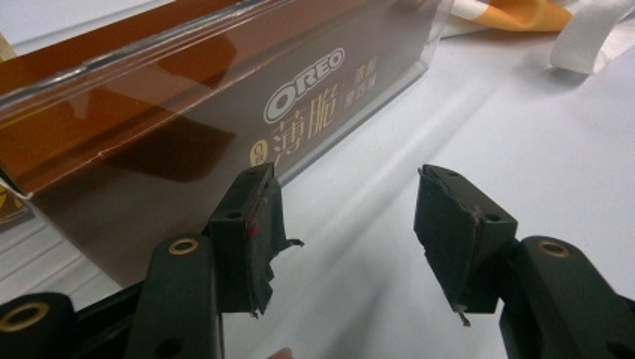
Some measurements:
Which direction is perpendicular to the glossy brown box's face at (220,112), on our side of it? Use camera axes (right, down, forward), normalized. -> [0.76, 0.53, -0.39]
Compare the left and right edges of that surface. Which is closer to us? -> The left edge
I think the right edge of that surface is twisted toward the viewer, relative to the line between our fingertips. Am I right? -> No
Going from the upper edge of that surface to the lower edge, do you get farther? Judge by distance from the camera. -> Yes
